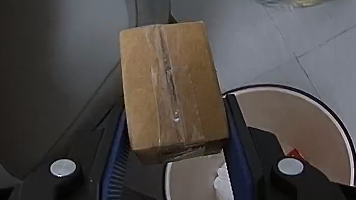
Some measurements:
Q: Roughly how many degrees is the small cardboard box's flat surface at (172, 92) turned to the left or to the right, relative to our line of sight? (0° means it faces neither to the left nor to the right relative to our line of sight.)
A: To the left by 3°
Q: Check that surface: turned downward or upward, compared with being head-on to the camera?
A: Upward
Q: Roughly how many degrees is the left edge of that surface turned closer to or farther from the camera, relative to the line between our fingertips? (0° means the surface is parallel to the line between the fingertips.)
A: Farther from the camera by 3°
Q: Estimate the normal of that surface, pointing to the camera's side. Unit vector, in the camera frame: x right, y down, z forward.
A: x=-0.03, y=-0.40, z=-0.92
